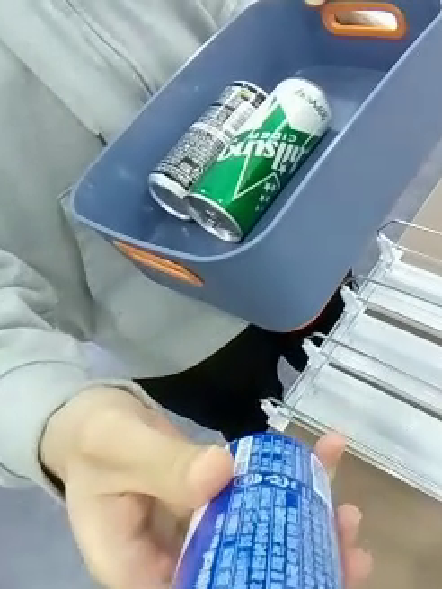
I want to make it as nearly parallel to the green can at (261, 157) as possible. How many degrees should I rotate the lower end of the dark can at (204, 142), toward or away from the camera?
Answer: turn it 1° toward the camera
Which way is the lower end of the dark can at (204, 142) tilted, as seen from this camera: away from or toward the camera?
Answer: toward
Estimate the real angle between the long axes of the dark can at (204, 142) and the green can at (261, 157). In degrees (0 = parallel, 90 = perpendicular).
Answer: 2°
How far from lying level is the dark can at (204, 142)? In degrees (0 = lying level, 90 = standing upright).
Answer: 1°
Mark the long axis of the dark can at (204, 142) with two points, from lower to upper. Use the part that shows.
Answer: (154, 202) and (255, 84)
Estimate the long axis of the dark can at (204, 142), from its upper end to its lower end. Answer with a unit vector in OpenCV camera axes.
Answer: x=-0.57, y=0.78, z=-0.25
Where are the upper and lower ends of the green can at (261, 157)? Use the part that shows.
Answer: (317, 87) and (207, 229)
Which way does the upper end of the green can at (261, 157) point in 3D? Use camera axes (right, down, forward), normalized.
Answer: x=0.55, y=-0.80, z=0.25
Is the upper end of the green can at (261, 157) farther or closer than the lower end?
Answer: farther
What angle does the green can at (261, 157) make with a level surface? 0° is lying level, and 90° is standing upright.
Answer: 1°
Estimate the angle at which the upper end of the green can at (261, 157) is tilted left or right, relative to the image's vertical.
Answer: 38° right
